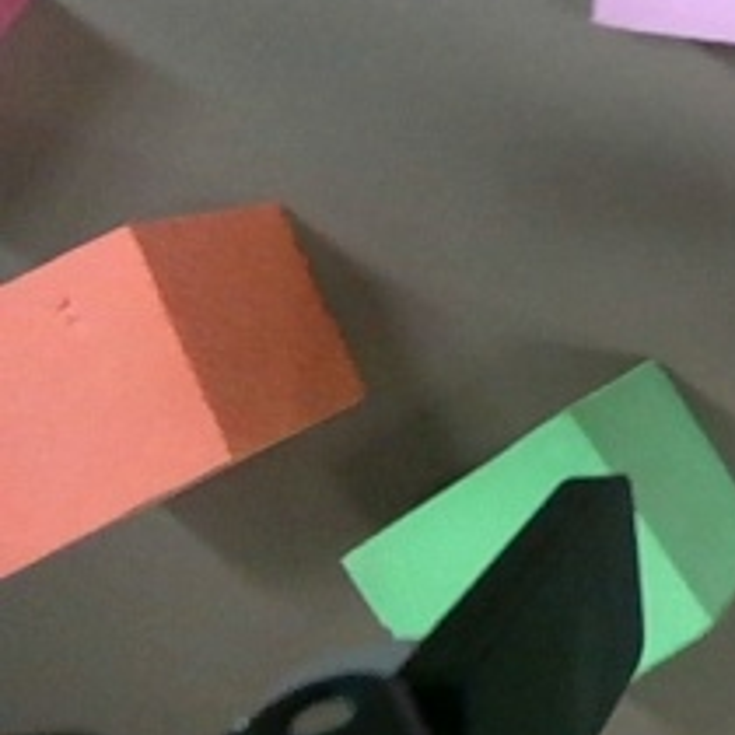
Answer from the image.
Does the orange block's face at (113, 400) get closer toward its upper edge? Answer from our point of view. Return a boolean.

true

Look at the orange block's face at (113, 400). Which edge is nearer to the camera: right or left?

the right edge

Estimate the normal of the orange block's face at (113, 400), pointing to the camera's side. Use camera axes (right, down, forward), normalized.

(-0.45, 0.16, -0.88)

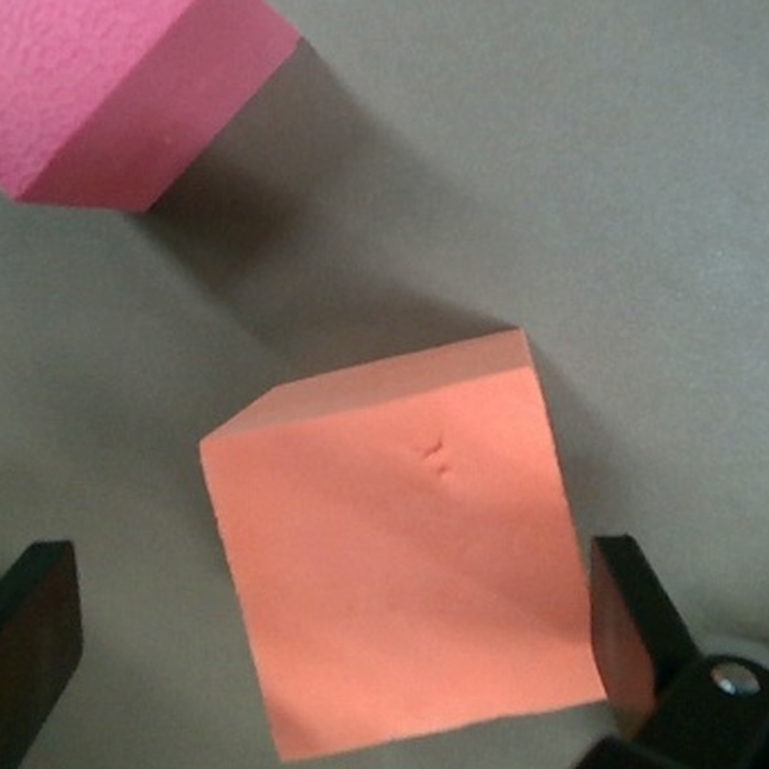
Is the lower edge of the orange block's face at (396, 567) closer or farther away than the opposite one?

farther away

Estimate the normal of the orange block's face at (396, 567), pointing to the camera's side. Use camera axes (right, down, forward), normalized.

(-0.13, 0.15, -0.98)

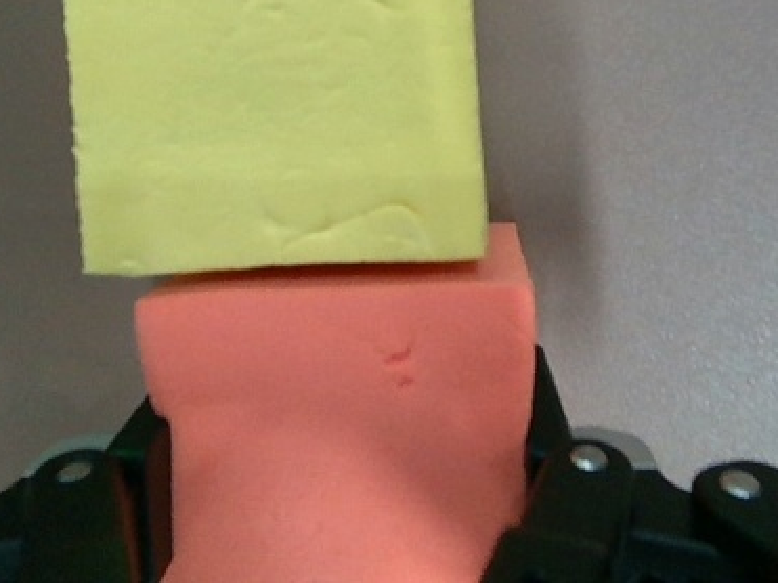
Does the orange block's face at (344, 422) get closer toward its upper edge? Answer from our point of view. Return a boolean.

true

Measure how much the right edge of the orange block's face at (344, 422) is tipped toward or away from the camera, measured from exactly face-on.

toward the camera by 7 degrees

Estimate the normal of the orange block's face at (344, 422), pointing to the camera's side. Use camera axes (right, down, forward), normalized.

(-0.07, 0.29, -0.95)

